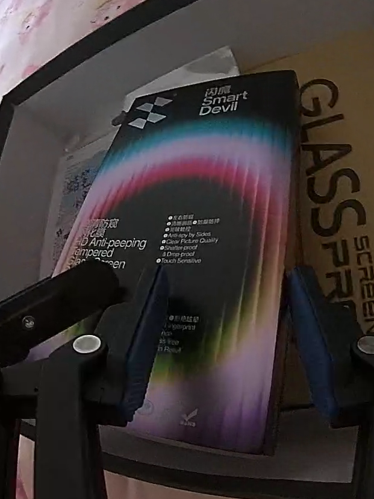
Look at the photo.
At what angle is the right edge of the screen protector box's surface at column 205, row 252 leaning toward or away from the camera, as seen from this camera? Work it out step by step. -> Normal (right, down, forward): [-0.37, -0.47, -0.80]
Result: toward the camera by 22°
